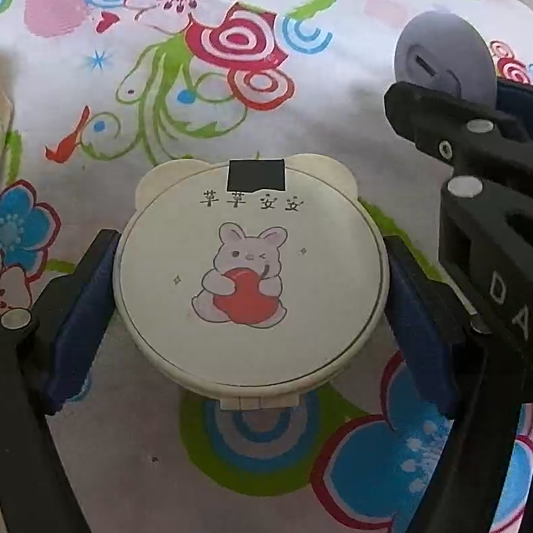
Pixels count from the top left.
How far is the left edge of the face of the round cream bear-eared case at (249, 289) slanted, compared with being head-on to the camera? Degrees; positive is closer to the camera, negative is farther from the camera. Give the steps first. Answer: Normal (right, down, forward): [0.04, -0.49, -0.87]
Result: 0
